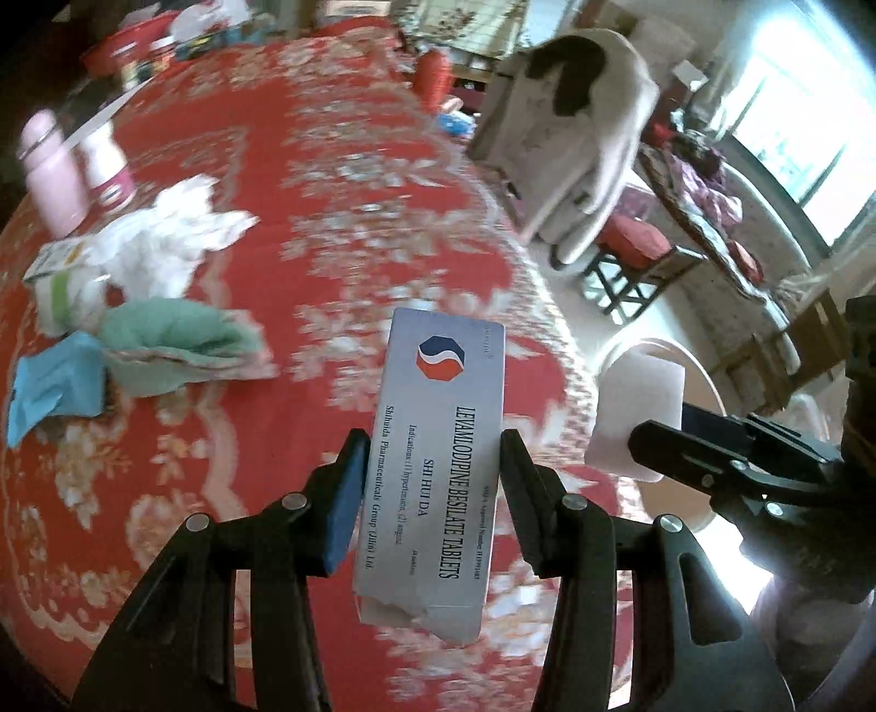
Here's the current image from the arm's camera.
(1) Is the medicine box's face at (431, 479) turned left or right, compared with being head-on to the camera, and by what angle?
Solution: 7° right.
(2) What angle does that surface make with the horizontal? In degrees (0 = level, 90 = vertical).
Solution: 7°.
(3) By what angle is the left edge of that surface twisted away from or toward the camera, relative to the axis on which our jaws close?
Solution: 6° toward the camera.
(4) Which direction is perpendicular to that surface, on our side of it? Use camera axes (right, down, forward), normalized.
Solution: [0.13, -0.41, -0.90]
